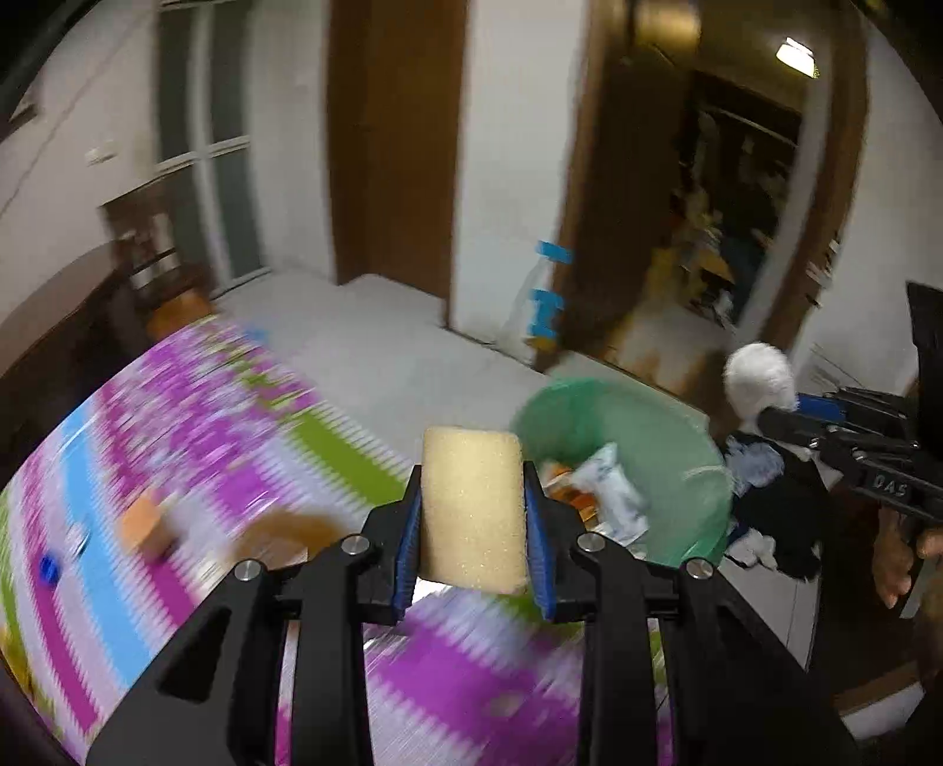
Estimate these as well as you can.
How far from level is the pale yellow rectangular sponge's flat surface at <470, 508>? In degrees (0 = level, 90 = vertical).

20 deg.

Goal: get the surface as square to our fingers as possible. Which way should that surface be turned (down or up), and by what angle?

Turn it down by 44 deg.

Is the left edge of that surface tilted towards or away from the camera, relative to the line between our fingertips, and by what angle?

Away from the camera by 3 deg.

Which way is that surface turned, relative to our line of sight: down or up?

Up.

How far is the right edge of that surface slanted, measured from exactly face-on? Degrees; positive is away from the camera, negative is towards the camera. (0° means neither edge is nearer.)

-2

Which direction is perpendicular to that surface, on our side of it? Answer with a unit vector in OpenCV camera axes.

[-0.04, -0.50, -0.86]

